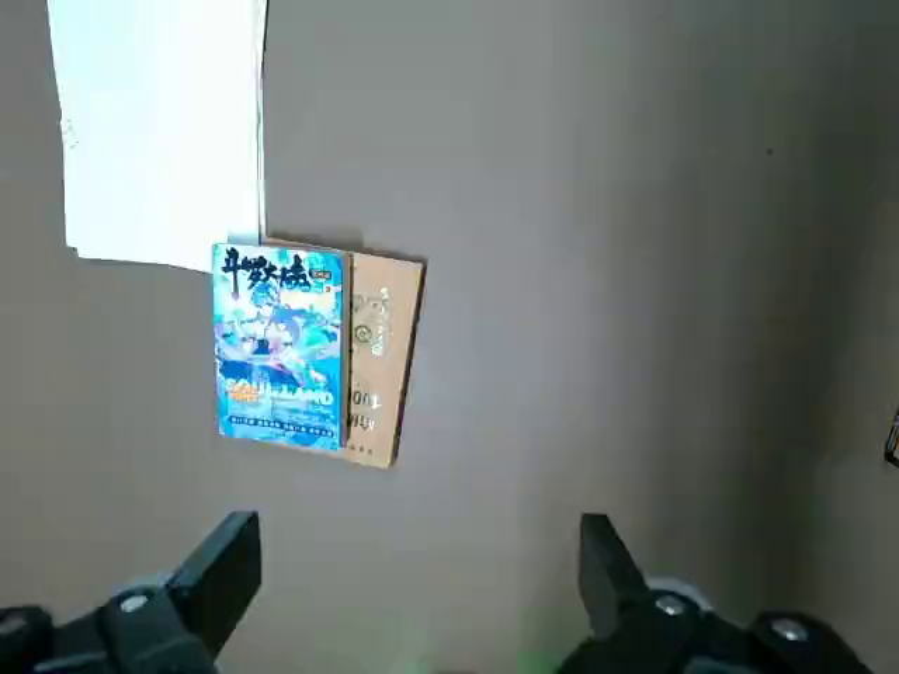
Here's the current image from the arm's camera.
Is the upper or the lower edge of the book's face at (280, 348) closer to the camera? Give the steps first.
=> Normal (right, down, forward): x=-0.20, y=0.22, z=-0.95
Result: Upper.
